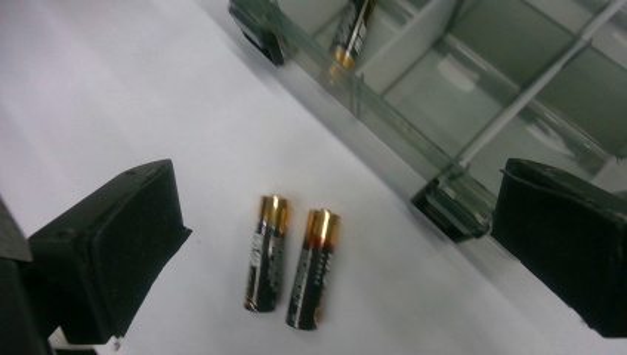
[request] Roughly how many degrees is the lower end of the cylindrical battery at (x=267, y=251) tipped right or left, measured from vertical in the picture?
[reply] left by 8°
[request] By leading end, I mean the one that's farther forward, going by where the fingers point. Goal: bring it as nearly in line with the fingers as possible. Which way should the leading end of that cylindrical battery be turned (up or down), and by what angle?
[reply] turn it down by 63°
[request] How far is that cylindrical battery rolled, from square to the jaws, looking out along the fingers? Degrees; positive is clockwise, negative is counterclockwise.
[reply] 8
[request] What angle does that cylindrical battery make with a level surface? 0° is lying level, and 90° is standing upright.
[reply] 1°
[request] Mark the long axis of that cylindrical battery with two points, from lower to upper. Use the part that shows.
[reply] (x=258, y=312) and (x=275, y=195)
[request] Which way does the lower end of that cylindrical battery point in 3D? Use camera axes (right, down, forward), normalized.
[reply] [-0.12, 0.98, -0.16]
